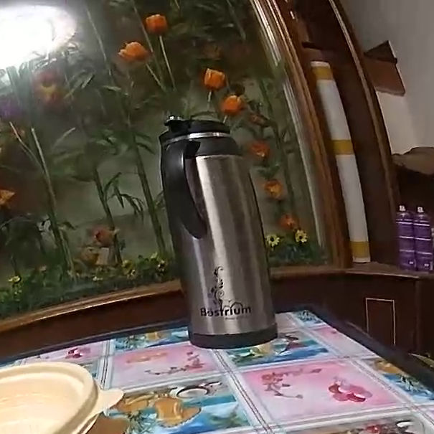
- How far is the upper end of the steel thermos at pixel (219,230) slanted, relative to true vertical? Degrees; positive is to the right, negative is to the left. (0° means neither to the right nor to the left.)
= 2
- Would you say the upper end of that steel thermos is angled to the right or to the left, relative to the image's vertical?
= Left.
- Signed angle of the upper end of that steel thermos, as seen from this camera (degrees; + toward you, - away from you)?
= 8
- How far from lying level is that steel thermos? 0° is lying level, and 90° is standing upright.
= 83°.
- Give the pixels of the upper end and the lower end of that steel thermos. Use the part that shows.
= (197,113) and (233,350)
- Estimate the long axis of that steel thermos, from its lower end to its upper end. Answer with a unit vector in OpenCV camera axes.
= x=-0.11, y=-0.99, z=-0.09
